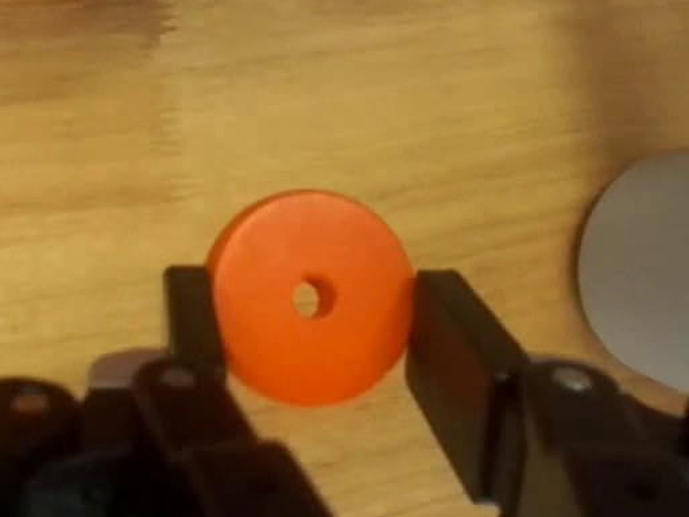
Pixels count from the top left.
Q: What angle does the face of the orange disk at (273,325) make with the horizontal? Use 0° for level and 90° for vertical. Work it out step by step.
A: Normal (right, down, forward): (0.29, -0.06, -0.95)
Up: (0.46, 0.10, -0.88)
Result: 14°.
